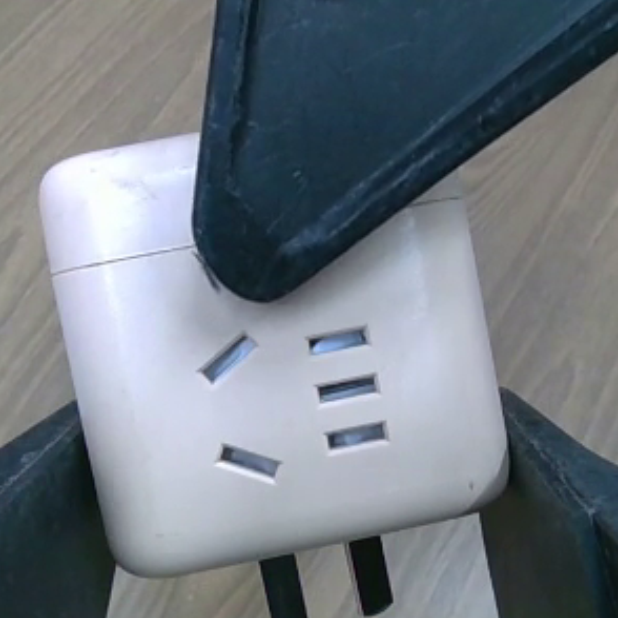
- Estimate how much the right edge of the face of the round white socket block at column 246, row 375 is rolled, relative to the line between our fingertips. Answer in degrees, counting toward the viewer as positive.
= -7
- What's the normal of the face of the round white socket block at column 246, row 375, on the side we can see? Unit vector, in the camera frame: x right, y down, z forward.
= x=0.08, y=0.00, z=-1.00
